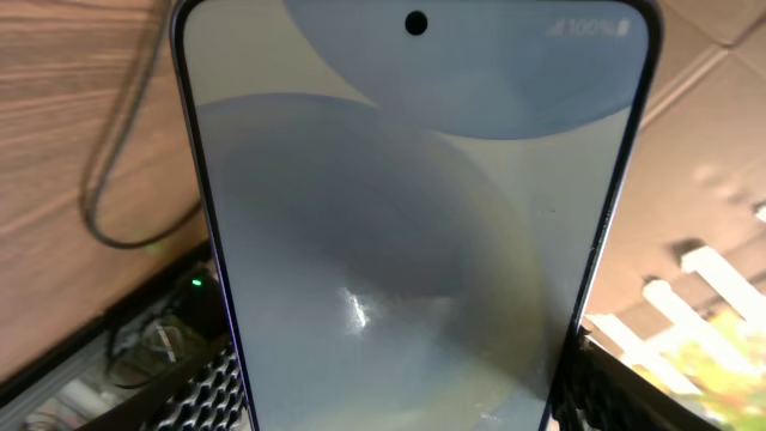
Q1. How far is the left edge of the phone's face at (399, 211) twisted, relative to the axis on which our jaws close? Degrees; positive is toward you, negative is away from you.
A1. -2

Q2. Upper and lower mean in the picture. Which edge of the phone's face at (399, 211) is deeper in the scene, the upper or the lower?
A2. The lower edge

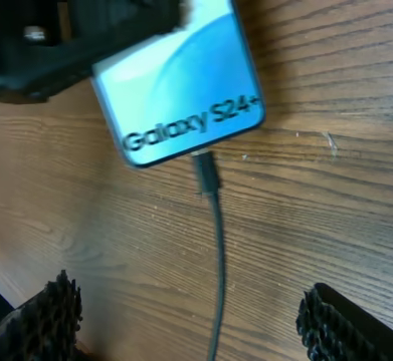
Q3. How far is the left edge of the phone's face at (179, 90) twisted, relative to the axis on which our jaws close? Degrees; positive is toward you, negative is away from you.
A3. 6

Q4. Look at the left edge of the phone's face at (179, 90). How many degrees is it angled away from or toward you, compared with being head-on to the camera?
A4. 2° toward me

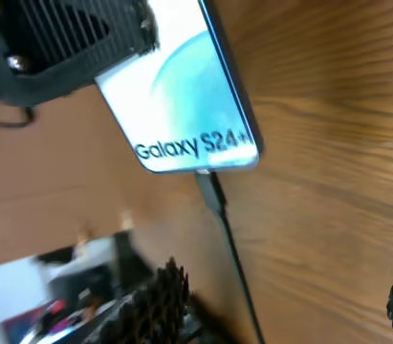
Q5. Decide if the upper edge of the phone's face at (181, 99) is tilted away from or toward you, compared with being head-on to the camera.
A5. Toward me

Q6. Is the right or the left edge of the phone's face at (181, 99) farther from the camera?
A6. The left edge

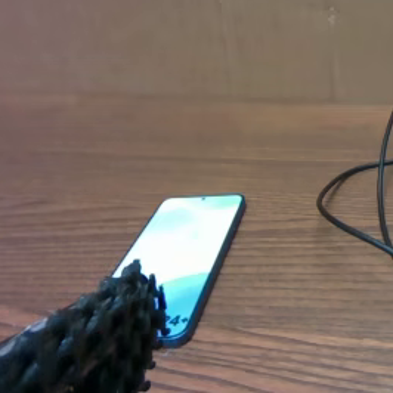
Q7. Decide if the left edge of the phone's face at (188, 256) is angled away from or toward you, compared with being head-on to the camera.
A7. Away from me

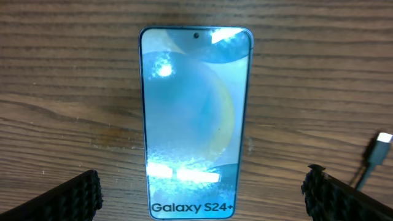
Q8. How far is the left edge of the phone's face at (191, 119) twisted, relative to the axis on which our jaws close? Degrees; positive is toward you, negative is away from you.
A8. 2

